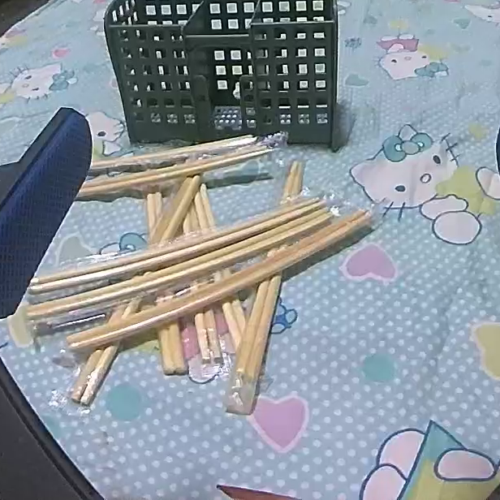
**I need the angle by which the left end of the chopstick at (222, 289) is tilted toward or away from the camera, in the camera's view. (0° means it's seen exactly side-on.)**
Toward by 16 deg.

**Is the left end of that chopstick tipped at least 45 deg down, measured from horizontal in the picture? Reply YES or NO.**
NO

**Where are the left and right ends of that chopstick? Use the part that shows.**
(68, 347) and (370, 213)

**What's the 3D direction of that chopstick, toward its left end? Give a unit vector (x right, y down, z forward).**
[-0.85, 0.42, -0.33]

